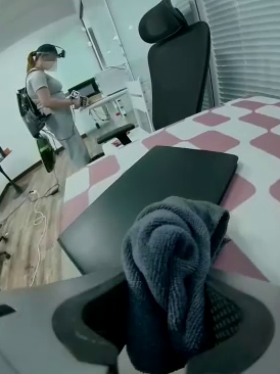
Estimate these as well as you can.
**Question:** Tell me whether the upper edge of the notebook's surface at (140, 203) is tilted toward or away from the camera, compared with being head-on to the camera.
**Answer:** away from the camera

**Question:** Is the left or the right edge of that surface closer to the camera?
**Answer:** the right edge

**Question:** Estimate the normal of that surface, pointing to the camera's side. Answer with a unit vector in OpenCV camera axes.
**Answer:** [-0.36, -0.71, -0.61]

